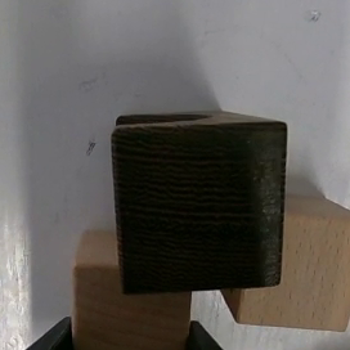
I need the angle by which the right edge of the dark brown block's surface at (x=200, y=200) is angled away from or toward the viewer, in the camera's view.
7 deg away from the viewer
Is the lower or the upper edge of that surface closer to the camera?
The upper edge
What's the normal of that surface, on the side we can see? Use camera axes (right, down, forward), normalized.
[0.07, 0.17, -0.98]
